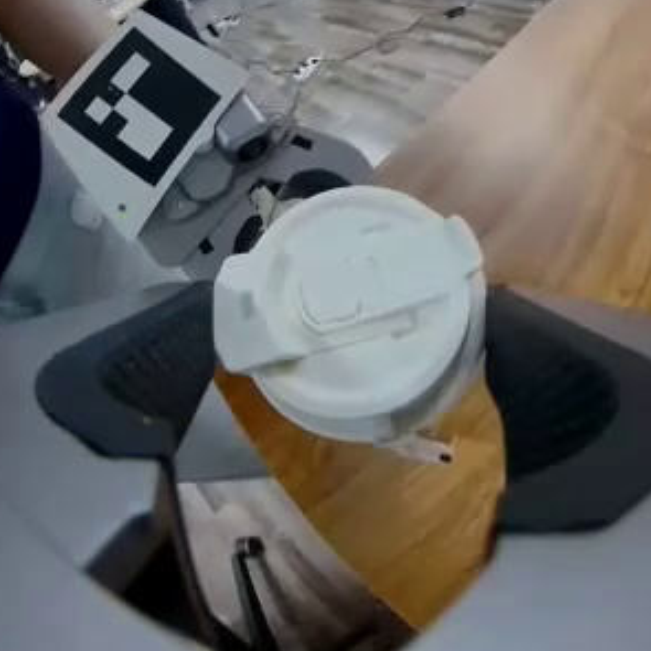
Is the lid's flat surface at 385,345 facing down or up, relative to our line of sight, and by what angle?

0 deg.

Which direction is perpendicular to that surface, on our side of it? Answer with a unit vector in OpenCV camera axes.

[-0.19, -0.07, -0.98]

